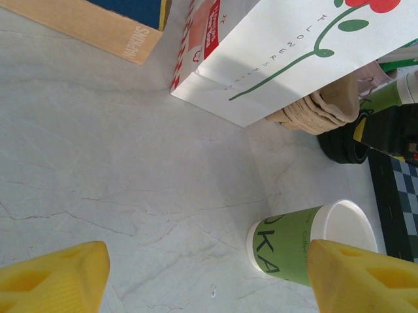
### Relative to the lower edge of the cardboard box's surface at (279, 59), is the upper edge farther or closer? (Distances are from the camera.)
Closer

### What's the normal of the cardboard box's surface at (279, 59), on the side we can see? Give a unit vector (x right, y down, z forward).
x=-0.13, y=0.92, z=-0.37

